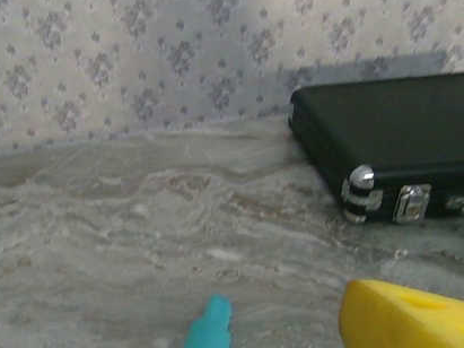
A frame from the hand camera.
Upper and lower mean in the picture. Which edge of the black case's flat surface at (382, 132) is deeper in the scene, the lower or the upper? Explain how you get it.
Normal (right, down, forward): [0.02, -0.81, -0.59]
Result: The upper edge.
